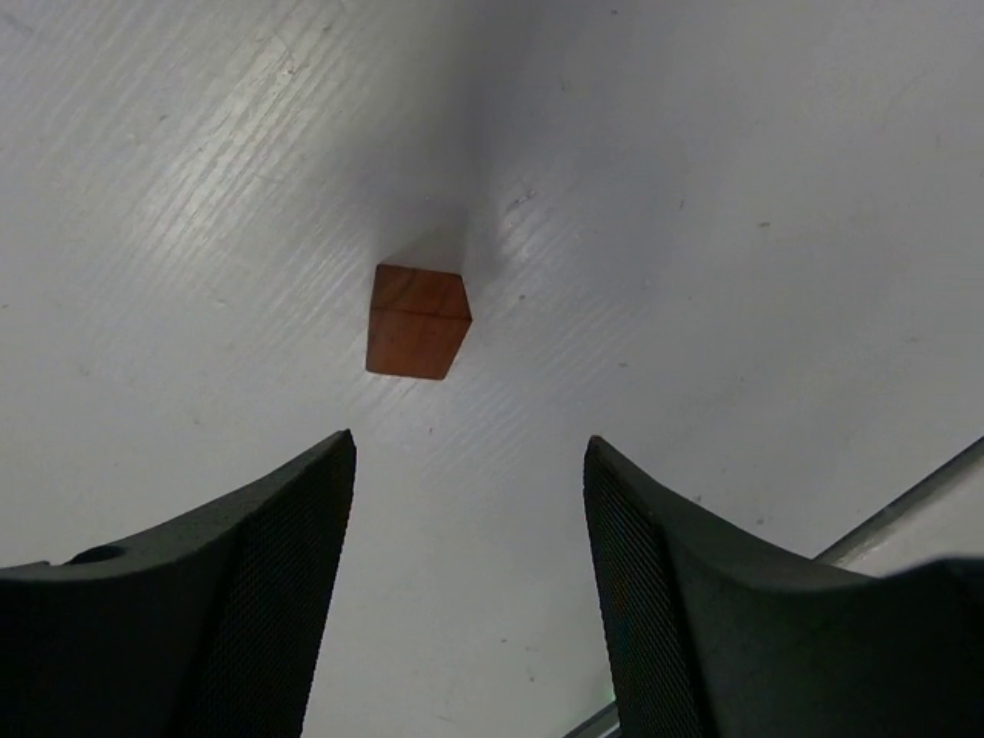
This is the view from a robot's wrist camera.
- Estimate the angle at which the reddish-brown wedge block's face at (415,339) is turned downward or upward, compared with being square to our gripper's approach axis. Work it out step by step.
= Normal (right, down, forward): (-0.02, 0.93, -0.38)
Fingers: (0.01, -0.77, 0.64)
Result: 18 deg down.
